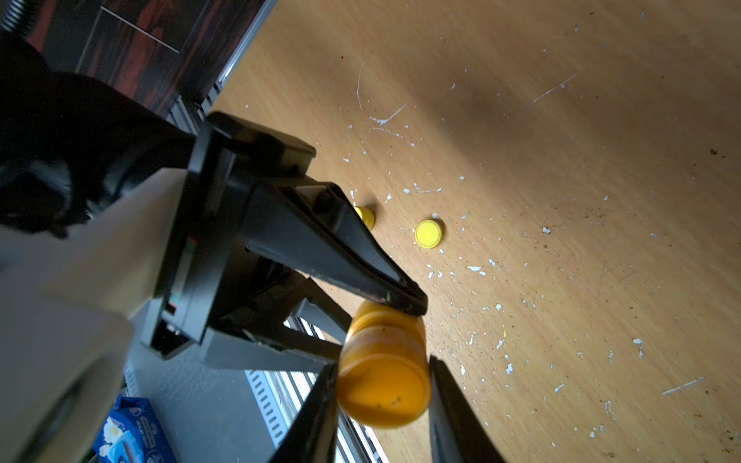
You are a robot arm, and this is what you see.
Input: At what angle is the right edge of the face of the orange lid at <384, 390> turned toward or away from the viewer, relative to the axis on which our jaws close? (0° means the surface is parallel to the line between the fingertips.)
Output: 0°
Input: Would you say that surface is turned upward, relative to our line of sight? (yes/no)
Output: No
